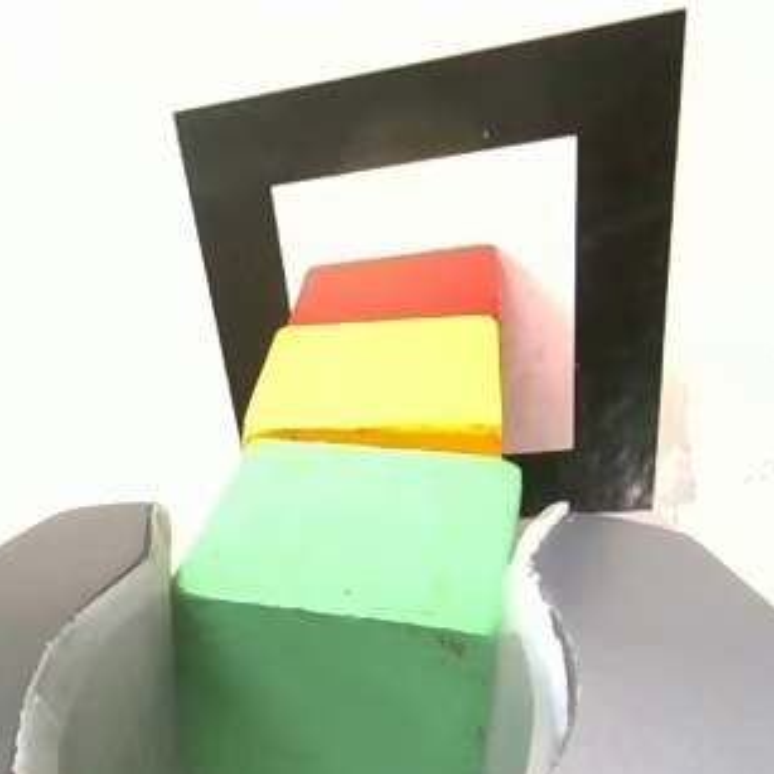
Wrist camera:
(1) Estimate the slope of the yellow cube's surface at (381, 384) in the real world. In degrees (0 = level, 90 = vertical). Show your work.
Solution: Normal (right, down, forward): x=-0.08, y=-0.88, z=-0.47
Up: x=-0.05, y=0.43, z=-0.90
Result: 88°
